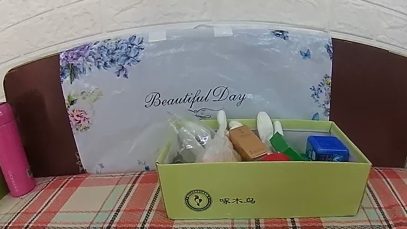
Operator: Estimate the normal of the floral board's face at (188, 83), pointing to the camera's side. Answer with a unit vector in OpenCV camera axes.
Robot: x=-0.04, y=0.26, z=-0.96
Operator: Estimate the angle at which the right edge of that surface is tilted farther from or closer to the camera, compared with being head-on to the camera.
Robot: 6 deg closer to the camera.
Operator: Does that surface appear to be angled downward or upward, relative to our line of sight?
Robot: Downward.
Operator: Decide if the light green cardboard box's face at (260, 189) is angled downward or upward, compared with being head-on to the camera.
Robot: Downward.
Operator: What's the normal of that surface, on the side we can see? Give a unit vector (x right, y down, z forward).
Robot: x=-0.07, y=0.33, z=-0.94
